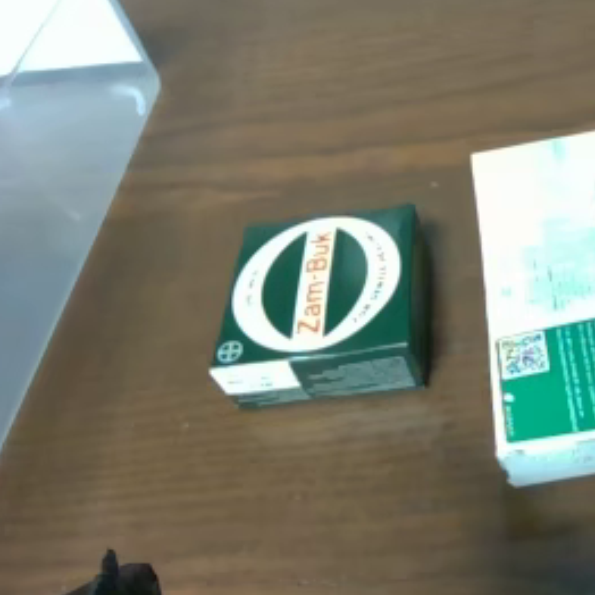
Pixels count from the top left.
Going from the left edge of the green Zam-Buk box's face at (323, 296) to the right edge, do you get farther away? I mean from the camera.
No
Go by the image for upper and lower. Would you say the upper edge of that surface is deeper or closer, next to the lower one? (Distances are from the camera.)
Deeper
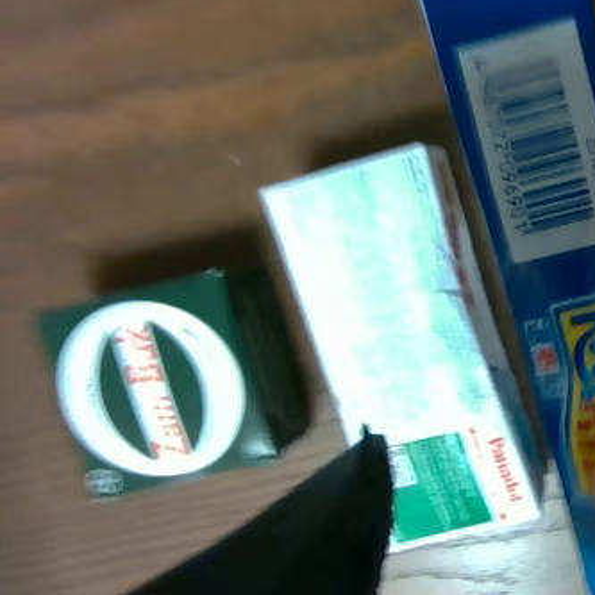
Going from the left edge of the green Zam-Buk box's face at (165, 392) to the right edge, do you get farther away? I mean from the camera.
No
